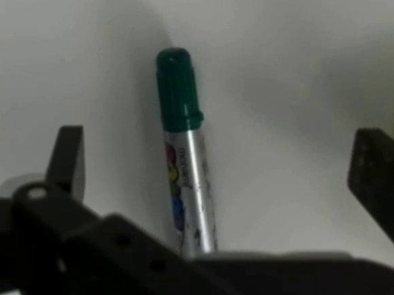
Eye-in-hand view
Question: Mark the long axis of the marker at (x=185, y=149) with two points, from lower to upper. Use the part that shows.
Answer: (x=197, y=257) and (x=174, y=47)

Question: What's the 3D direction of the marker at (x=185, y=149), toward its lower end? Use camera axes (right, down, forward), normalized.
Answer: x=0.09, y=0.93, z=0.36

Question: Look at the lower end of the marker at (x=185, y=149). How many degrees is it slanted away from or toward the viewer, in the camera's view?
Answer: Away by 22 degrees

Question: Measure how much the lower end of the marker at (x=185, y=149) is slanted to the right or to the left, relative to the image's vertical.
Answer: Right by 6 degrees

